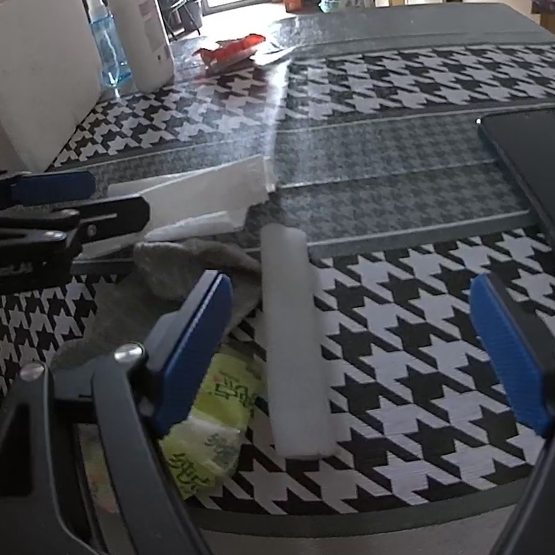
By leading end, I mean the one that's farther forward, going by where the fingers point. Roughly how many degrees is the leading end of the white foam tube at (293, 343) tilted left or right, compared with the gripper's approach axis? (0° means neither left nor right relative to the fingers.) left by 10 deg
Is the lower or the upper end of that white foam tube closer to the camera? lower
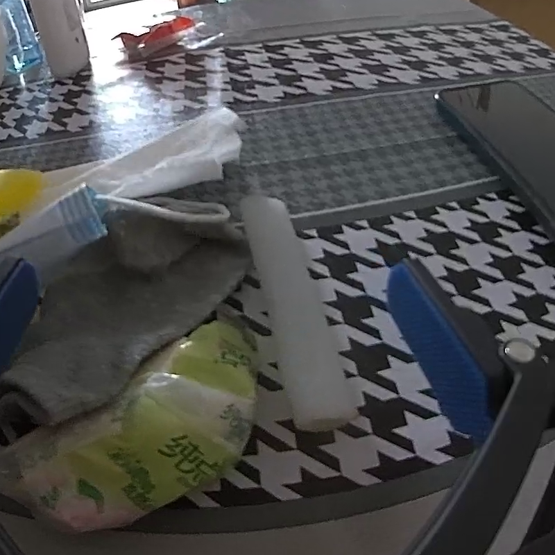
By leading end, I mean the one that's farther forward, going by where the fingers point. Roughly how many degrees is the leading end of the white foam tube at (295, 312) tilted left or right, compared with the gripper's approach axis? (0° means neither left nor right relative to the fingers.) left by 7 deg
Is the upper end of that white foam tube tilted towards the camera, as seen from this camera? no
